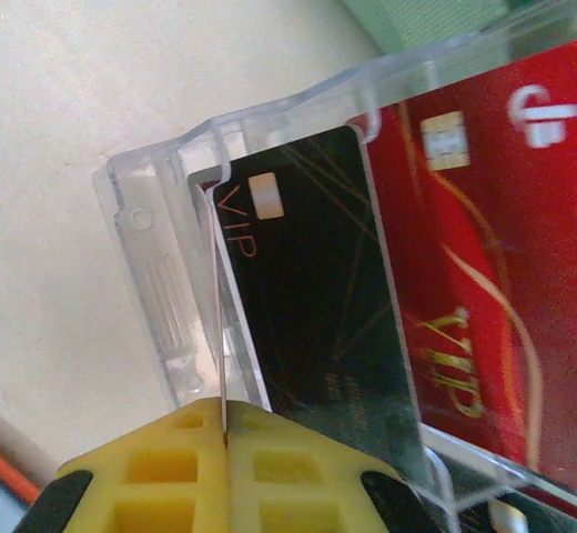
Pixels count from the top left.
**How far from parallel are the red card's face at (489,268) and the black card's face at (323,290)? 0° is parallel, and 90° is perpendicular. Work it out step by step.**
Normal (right, down, forward): (-0.69, 0.35, -0.64)
Other normal: (-0.62, 0.32, -0.72)
Result: 6°

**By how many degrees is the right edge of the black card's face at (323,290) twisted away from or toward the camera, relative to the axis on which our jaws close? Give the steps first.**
Normal (right, down, forward): (-0.62, 0.32, -0.72)
Line between the fingertips: (0.99, 0.01, 0.15)
Result: 46° toward

